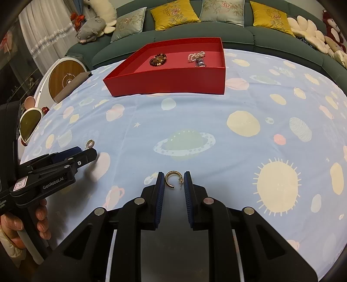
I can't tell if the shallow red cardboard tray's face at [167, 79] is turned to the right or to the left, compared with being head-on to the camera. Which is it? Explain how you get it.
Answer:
Normal (right, down, forward): (-0.25, 0.83, -0.50)
Result: Left
